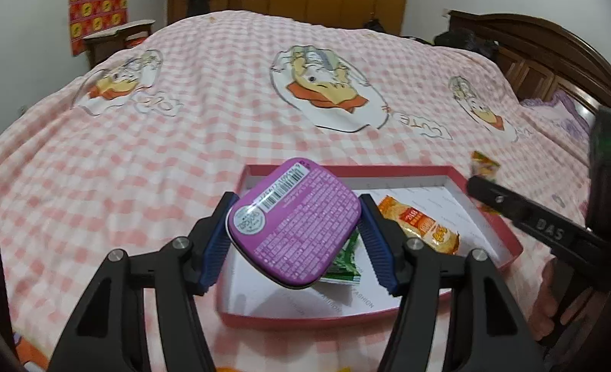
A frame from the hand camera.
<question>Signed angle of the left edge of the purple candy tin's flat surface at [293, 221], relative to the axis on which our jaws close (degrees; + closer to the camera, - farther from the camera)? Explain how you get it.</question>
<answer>Normal (right, down, forward): x=0.23, y=-0.52, z=-0.82
Line between the fingertips: x=1.00, y=0.00, z=0.06
Result: 11</answer>
